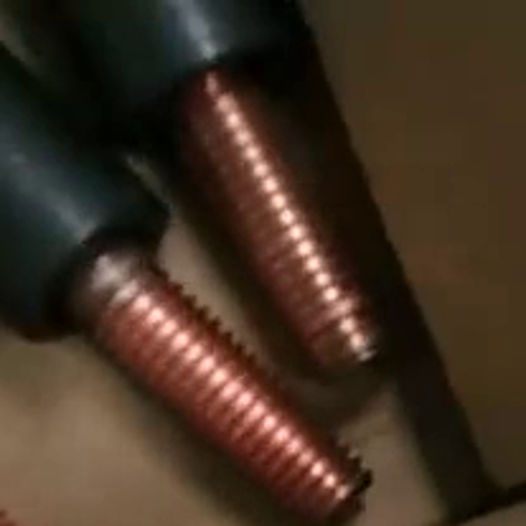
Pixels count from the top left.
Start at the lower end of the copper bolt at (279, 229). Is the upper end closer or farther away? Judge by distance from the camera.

Farther away

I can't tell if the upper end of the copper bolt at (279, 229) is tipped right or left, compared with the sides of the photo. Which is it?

Left

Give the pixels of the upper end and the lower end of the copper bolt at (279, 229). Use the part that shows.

(196, 76) and (355, 368)

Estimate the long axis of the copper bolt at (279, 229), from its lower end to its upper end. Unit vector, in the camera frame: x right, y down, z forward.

[-0.45, -0.85, 0.28]

